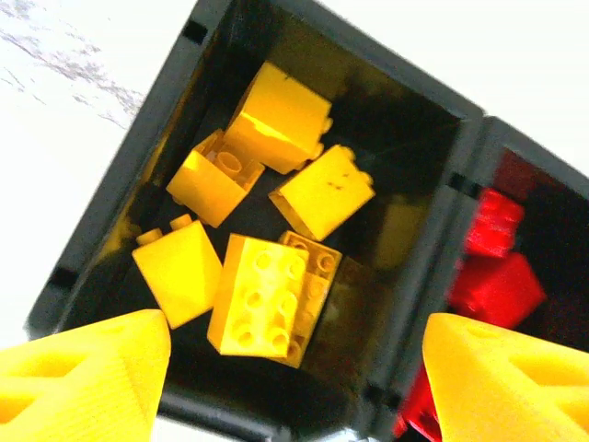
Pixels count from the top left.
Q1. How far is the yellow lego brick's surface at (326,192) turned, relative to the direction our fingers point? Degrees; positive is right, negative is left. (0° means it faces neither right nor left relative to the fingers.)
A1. 17

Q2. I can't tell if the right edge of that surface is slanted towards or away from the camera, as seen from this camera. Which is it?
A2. Away.

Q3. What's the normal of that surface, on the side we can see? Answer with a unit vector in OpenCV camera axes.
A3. (0.25, -0.01, -0.97)

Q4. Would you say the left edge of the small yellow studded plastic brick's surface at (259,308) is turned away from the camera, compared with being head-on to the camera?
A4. No.

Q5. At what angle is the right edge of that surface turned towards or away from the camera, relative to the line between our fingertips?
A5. 26 degrees away.

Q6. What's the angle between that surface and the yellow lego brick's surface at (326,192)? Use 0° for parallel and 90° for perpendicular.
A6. 11 degrees.

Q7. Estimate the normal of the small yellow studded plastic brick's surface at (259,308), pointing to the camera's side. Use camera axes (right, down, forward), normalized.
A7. (0.42, 0.01, -0.91)

